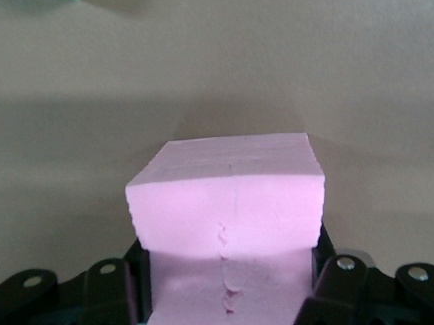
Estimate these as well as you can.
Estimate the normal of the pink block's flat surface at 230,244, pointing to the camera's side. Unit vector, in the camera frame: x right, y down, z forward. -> [-0.09, 0.37, -0.93]
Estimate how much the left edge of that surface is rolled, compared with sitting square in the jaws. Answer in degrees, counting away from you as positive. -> 0
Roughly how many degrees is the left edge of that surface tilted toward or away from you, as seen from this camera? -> away from me by 4°
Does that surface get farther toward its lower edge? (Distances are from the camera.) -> yes
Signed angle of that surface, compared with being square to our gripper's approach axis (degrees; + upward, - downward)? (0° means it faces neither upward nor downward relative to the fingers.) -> -4
